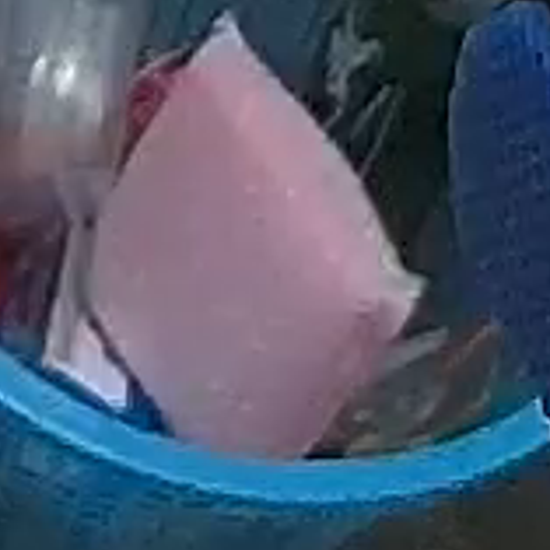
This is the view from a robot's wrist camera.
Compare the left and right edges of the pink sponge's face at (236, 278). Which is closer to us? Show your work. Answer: Normal (right, down, forward): [-0.77, 0.16, -0.62]
Result: Right
